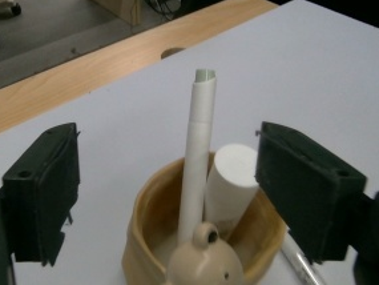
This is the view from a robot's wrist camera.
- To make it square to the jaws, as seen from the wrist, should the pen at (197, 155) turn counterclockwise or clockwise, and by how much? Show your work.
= Ends: upper (206, 69); lower (188, 244)
Axis, lower to upper (right, down, forward): x=0.10, y=-0.98, z=-0.14
Fingers: x=-0.16, y=-0.36, z=0.92
Result: turn it counterclockwise by 5°
